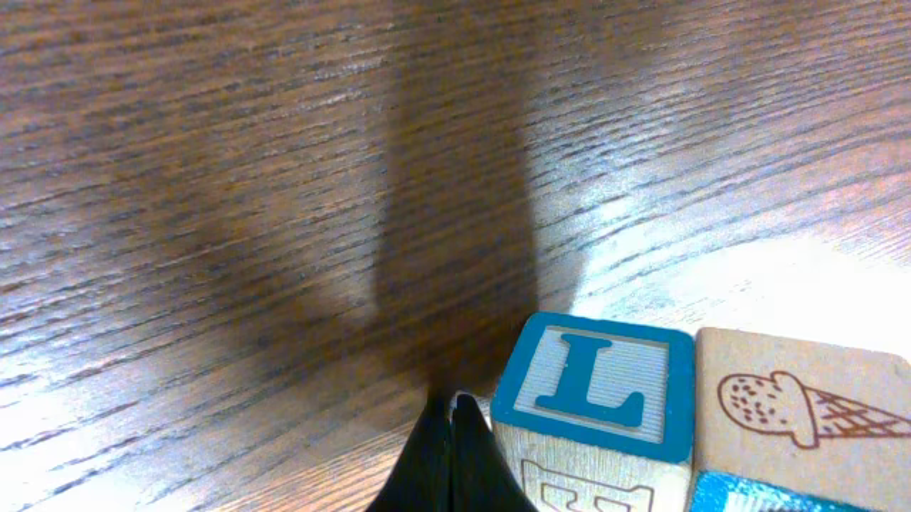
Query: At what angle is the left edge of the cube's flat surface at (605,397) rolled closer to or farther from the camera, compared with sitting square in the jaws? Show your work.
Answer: Normal (right, down, forward): x=-0.14, y=-0.81, z=-0.57
Line between the fingertips: x=1.00, y=0.01, z=0.00
Result: farther by 9°
